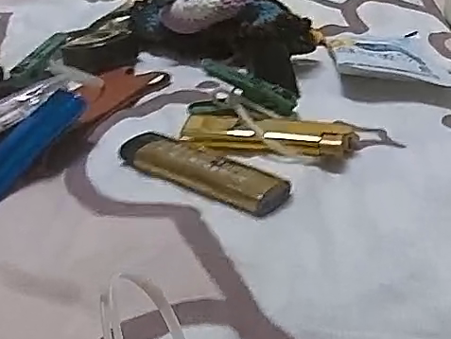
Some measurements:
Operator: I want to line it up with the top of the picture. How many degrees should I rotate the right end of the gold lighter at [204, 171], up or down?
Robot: turn it up by 22°
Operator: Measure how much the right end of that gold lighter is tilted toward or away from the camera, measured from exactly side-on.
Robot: toward by 37°
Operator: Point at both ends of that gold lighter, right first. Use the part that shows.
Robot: [285, 205] and [123, 141]
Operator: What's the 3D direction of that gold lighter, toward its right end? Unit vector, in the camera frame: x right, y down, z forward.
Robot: x=0.76, y=0.30, z=-0.57
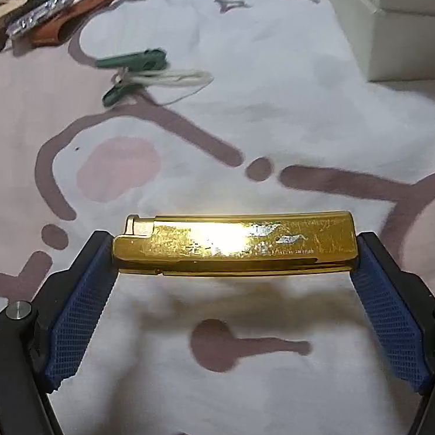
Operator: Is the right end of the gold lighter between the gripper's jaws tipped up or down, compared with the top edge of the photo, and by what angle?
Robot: up by 1°
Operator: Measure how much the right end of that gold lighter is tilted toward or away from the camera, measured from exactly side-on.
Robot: toward by 1°
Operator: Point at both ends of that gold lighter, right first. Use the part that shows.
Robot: [357, 241] and [112, 244]
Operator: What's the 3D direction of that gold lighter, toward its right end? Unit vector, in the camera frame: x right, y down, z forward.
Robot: x=1.00, y=-0.01, z=-0.07
